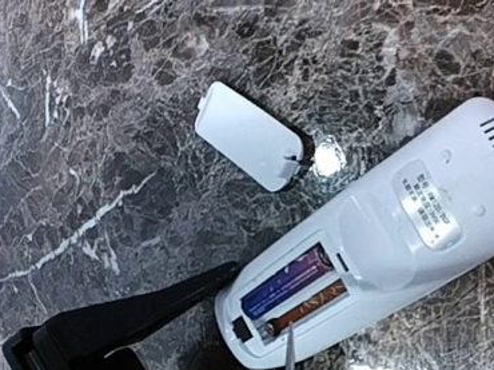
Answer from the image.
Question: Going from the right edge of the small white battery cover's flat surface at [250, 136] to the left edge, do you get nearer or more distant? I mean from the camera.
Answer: more distant

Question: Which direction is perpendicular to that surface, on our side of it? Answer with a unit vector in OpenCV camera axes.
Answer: [-0.66, 0.04, -0.75]

